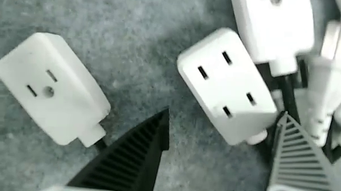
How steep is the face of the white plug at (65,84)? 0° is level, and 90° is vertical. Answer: 7°
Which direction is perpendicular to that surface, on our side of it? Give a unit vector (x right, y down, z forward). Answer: x=0.06, y=0.16, z=-0.99
